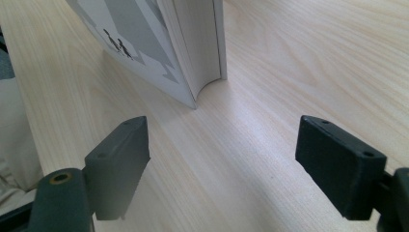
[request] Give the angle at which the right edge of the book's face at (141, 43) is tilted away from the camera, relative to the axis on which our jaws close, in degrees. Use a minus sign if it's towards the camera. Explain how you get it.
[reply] Normal (right, down, forward): (-0.60, 0.73, -0.33)
Line between the fingertips: (1.00, 0.01, 0.01)
Result: -36
